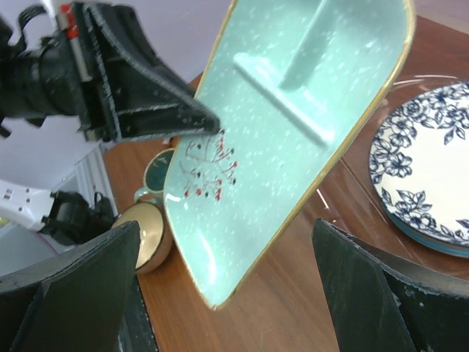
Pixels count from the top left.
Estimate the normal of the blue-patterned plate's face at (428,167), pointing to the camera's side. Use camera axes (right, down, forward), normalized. (-0.40, -0.42, -0.81)
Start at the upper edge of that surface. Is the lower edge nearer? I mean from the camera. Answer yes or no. yes
